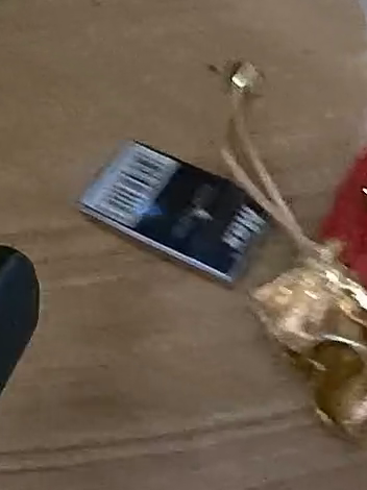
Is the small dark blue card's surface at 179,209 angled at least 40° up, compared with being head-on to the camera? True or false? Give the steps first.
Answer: Normal (right, down, forward): x=-0.08, y=-0.48, z=-0.87
Result: false
